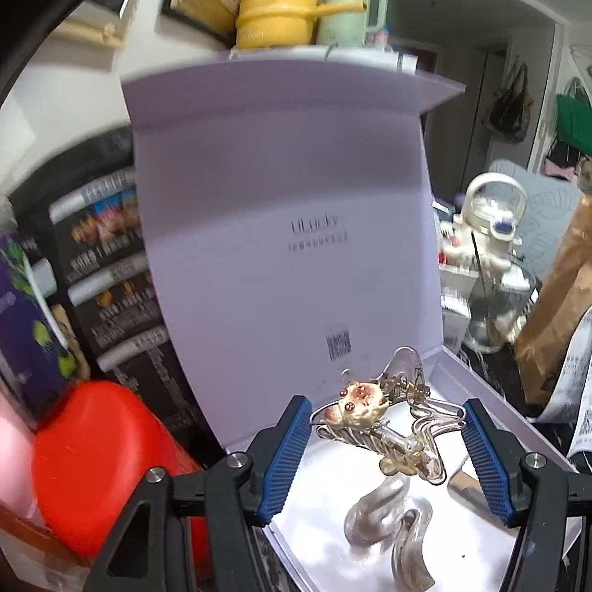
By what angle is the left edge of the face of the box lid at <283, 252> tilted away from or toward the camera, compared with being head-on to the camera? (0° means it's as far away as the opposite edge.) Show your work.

Normal (right, down, forward): x=0.32, y=0.15, z=-0.93
Result: 16 degrees toward the camera

